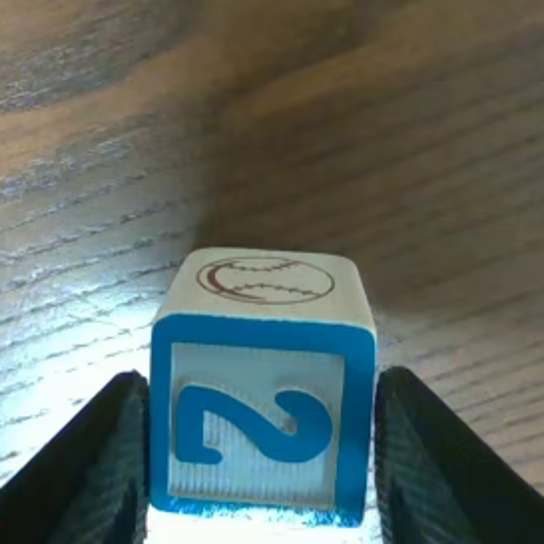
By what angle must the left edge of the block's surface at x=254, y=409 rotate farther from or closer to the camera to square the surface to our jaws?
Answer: turn it 4 deg closer to the camera
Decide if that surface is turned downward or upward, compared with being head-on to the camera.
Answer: down
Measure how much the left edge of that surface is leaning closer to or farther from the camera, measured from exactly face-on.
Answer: 5 deg farther
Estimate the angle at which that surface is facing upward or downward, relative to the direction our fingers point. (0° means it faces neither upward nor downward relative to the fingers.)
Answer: 19 deg up
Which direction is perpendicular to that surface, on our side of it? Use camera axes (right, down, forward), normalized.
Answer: x=-0.05, y=0.23, z=-0.97
